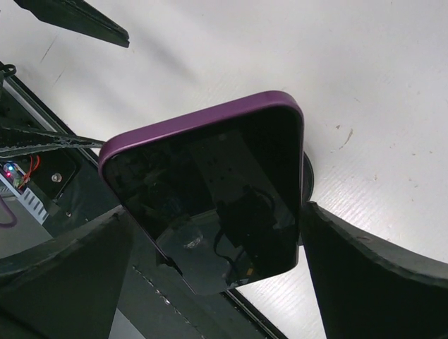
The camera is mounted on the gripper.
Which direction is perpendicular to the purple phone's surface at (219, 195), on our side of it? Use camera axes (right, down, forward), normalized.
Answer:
(0.14, 0.68, -0.72)
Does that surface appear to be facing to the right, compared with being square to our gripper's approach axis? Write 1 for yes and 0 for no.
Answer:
1
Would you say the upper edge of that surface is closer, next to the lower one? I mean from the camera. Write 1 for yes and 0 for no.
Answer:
1
